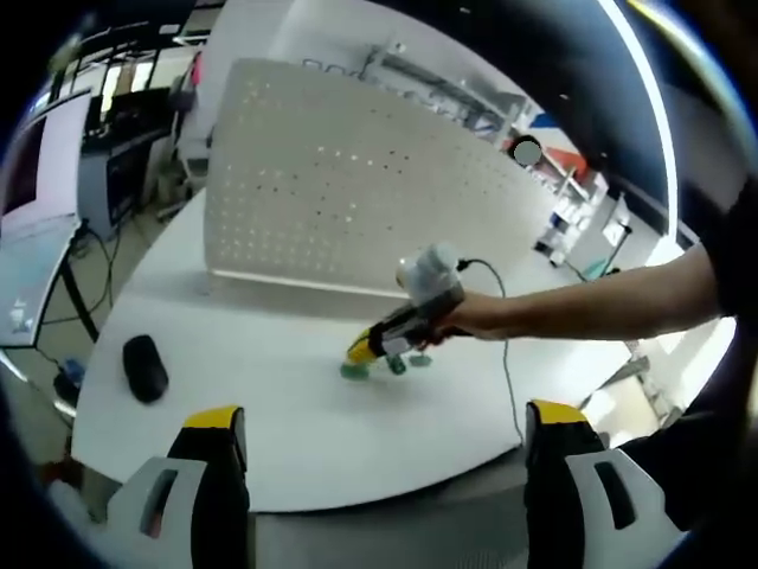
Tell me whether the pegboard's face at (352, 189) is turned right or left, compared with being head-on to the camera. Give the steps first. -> Normal (right, down, forward): x=0.25, y=0.65, z=-0.72
Result: right
